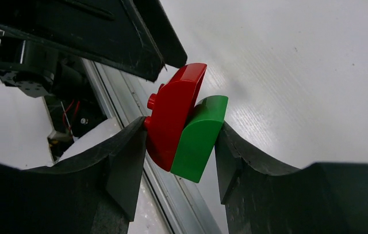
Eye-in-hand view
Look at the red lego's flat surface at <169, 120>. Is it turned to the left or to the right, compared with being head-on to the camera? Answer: left
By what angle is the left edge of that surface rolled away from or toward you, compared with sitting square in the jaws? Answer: away by 13°
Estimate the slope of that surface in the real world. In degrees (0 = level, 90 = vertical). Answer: 41°
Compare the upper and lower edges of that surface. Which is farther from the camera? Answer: lower
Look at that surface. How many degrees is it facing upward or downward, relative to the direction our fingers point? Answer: up by 26°
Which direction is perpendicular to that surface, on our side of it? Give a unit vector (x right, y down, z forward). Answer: (-0.25, 0.48, -0.84)
